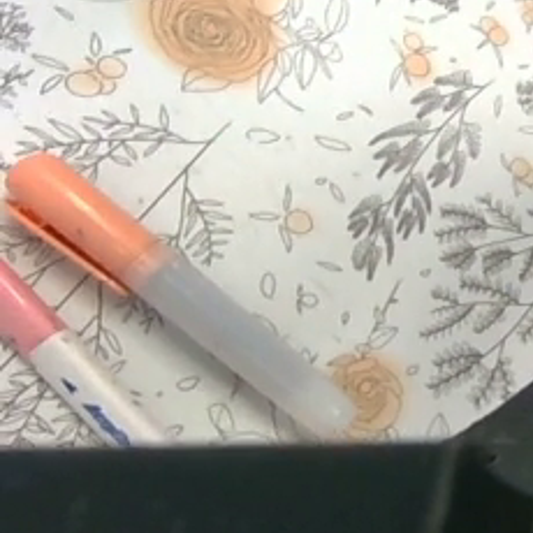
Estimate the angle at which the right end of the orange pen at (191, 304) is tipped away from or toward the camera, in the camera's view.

0°

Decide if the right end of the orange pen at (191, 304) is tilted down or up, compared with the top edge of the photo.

down

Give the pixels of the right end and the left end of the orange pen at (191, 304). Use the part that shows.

(351, 423) and (9, 168)

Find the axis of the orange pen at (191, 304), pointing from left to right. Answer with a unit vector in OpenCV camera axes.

x=0.75, y=0.66, z=0.03

